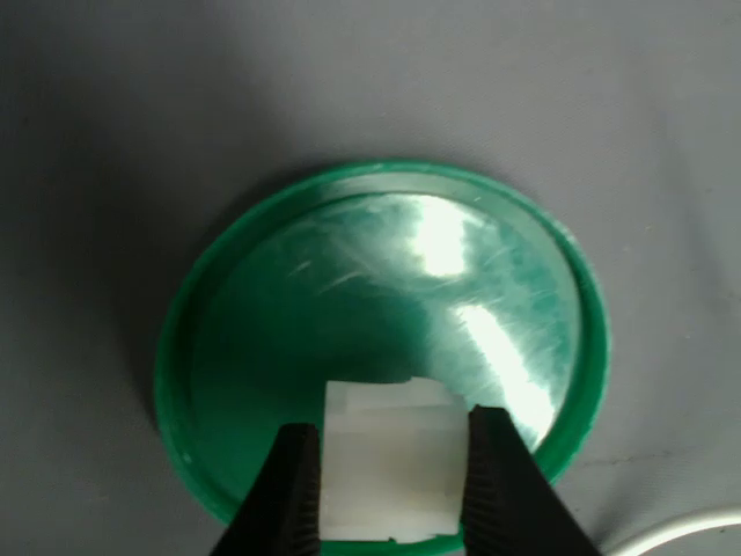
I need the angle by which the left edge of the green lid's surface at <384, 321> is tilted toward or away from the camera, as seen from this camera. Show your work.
Normal (right, down, forward): [0.09, 0.38, -0.92]
Result: 7 degrees toward.

